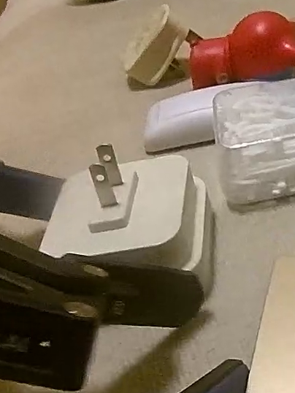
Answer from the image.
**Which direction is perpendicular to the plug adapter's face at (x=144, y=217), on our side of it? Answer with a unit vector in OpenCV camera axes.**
[-0.28, -0.78, -0.56]

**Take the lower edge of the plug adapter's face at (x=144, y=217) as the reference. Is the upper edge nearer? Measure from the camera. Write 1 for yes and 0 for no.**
0

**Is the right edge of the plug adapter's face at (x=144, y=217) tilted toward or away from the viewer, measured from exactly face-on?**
Toward.

